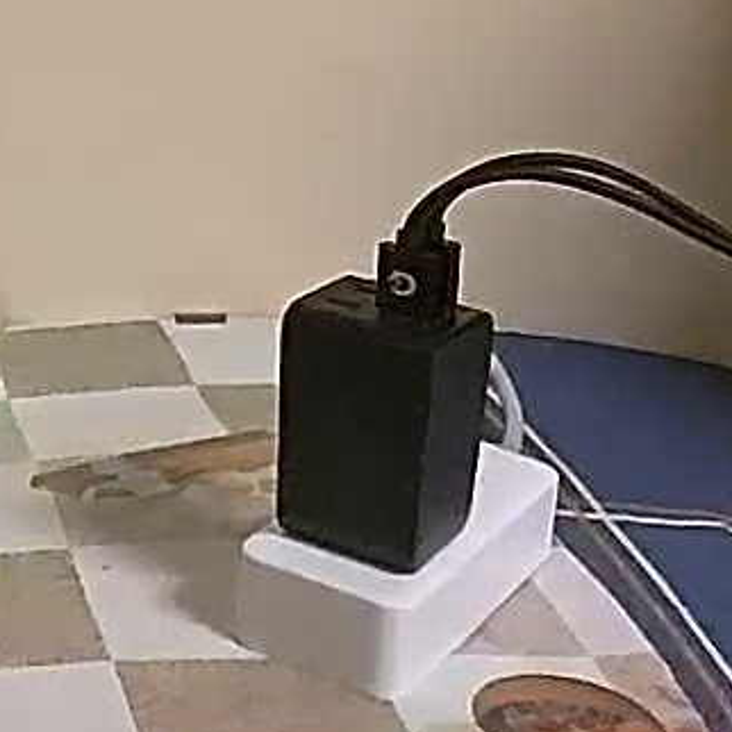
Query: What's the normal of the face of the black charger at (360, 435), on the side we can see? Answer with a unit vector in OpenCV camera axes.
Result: x=-0.37, y=0.30, z=-0.88
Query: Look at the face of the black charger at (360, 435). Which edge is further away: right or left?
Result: Left.
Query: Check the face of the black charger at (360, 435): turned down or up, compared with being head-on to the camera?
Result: Down.
